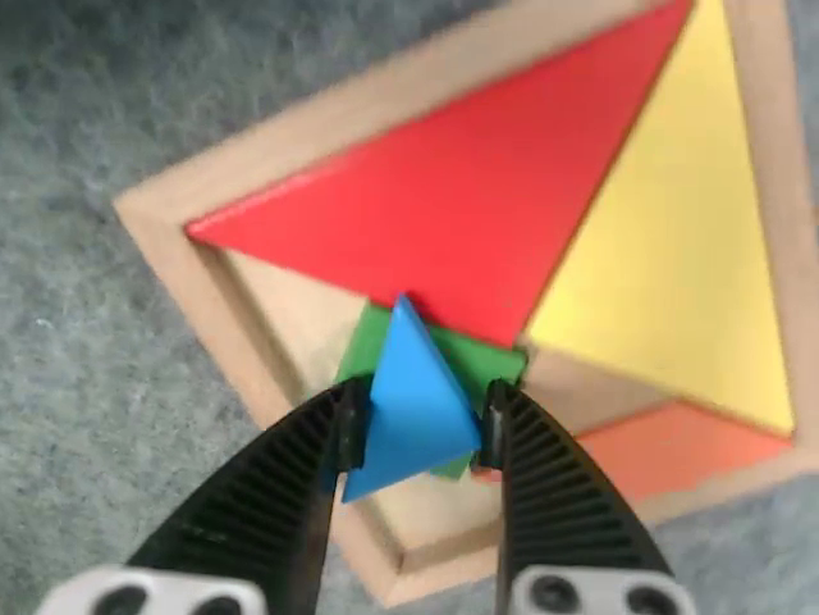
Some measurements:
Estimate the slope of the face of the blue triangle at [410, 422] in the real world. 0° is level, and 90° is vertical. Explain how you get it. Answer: Normal (right, down, forward): x=-0.15, y=0.28, z=-0.95
Up: x=0.06, y=0.43, z=-0.90
Result: 15°.
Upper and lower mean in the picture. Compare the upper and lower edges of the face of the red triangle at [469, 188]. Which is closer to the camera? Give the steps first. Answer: Normal (right, down, forward): x=0.05, y=0.42, z=-0.90
Result: Upper.
